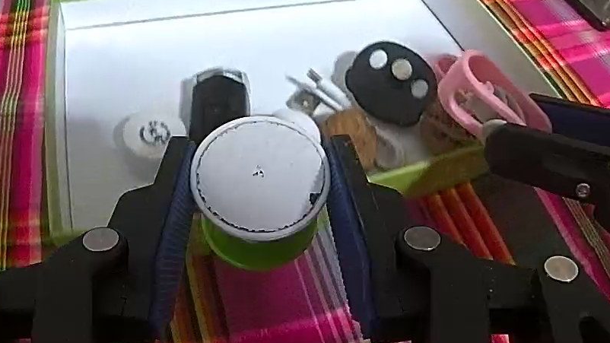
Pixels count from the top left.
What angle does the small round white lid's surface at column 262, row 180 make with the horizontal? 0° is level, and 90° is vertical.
13°
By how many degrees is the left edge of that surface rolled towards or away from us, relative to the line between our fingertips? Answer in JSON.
{"direction": "towards", "degrees": 1}
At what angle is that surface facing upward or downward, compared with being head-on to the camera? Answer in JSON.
{"direction": "up", "degrees": 20}
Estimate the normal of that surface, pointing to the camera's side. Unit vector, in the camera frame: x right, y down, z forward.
x=0.11, y=-0.37, z=-0.92
